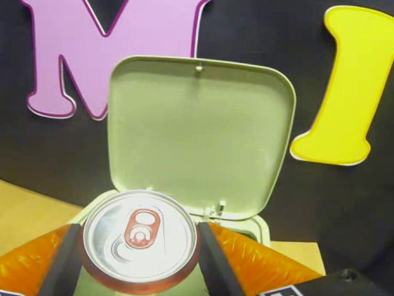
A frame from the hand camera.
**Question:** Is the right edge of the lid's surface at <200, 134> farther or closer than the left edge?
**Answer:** Closer

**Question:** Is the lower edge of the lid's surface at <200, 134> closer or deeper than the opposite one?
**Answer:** Deeper

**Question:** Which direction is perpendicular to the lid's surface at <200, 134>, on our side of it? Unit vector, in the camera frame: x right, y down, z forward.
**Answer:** x=-0.23, y=0.42, z=-0.88

